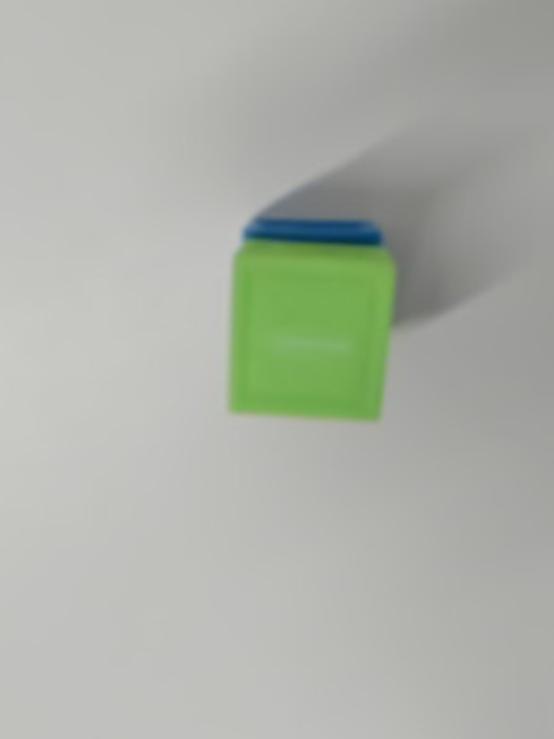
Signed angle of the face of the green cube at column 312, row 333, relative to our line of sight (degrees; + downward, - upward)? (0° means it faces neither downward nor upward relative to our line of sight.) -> 10
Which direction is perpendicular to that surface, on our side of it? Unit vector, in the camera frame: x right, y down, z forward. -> (-0.03, 0.22, -0.98)
